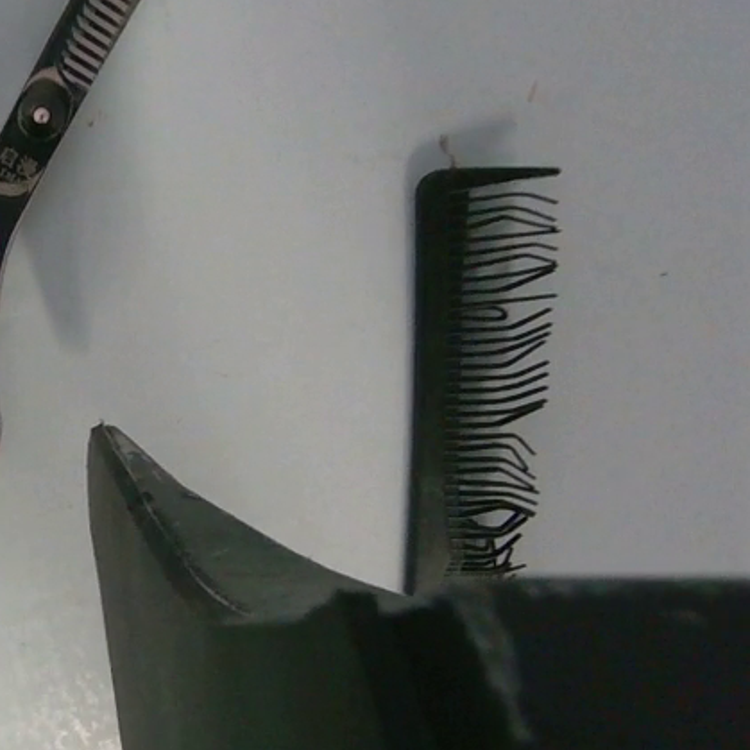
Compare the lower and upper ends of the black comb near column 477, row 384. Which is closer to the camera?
Upper
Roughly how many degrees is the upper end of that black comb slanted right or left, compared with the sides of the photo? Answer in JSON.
{"direction": "right", "degrees": 4}
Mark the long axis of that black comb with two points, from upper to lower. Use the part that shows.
column 493, row 166 and column 460, row 601
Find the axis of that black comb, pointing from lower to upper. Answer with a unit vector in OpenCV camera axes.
[0.04, -0.95, -0.31]
